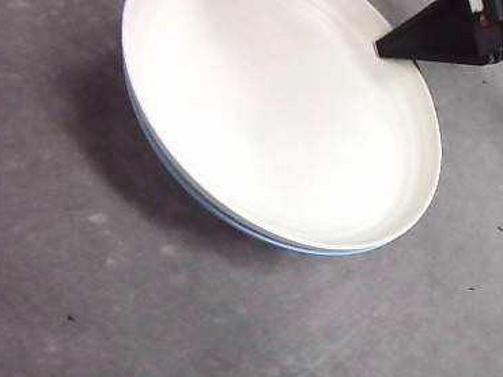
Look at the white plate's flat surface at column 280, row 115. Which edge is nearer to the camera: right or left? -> left
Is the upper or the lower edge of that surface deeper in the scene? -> upper
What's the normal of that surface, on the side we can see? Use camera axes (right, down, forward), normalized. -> [0.32, -0.42, -0.85]
